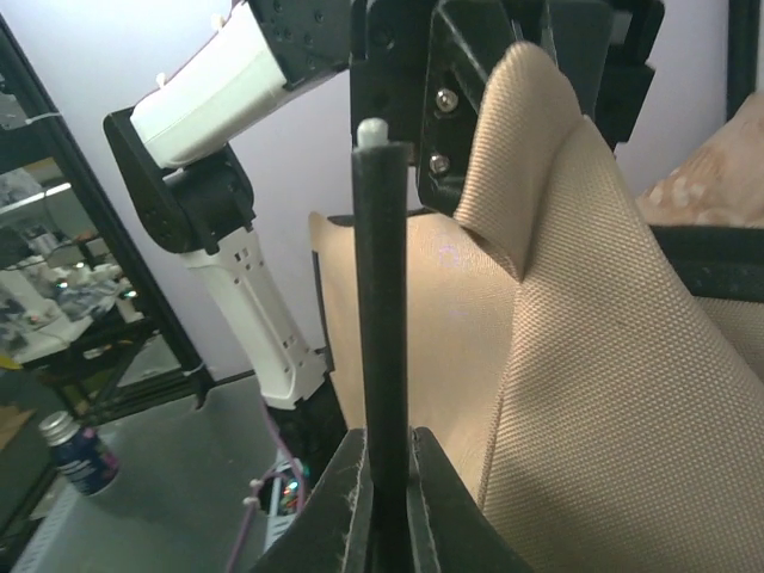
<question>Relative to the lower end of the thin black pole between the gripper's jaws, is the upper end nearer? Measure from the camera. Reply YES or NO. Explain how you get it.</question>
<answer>Ends: upper (380, 119); lower (390, 572)
Axis, lower to upper (right, down, forward): [-0.02, -0.95, -0.33]
Result: YES</answer>
